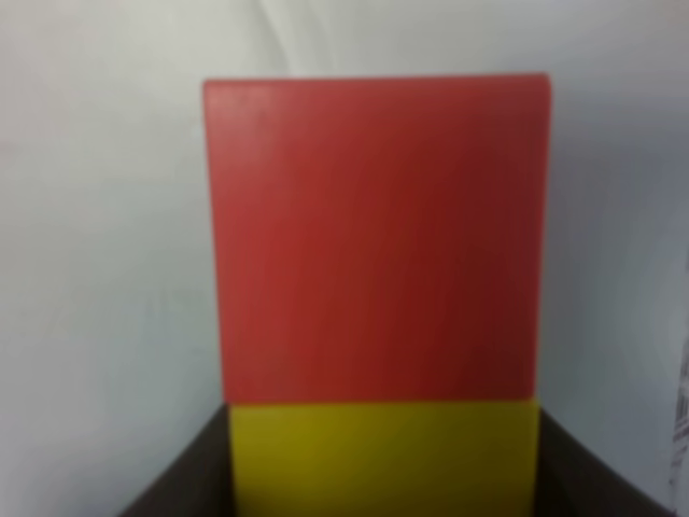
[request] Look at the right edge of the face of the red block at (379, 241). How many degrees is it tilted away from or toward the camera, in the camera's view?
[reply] 3° away
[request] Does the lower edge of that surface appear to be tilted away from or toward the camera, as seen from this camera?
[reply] away
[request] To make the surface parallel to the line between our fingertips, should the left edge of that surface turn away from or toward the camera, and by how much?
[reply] turn it 1° toward the camera
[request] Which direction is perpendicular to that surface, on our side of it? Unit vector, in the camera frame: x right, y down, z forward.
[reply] x=0.01, y=0.31, z=-0.95
